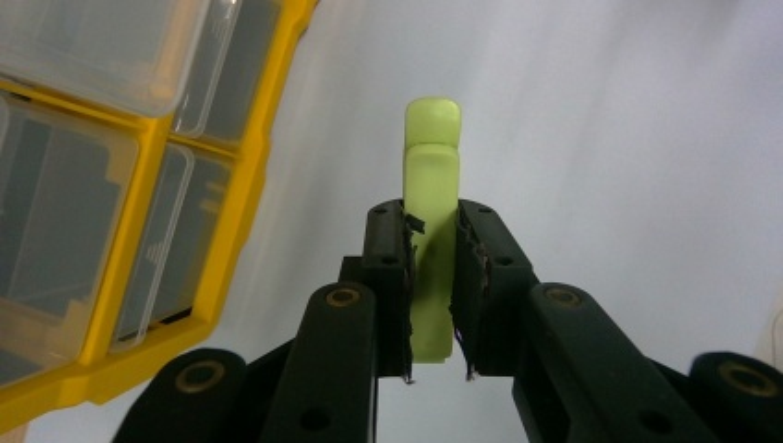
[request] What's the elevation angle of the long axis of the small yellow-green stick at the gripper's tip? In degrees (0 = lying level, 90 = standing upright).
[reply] 17 degrees
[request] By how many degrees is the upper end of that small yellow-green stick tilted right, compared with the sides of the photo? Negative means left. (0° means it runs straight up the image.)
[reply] 0
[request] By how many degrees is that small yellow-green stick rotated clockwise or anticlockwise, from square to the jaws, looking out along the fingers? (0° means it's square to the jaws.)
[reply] 2 degrees anticlockwise
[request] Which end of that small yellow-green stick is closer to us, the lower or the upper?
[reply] upper
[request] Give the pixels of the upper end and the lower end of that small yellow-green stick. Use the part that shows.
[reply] <431, 98> and <432, 363>
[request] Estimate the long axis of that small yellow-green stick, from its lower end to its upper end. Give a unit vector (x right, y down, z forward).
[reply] (-0.04, -0.95, -0.31)
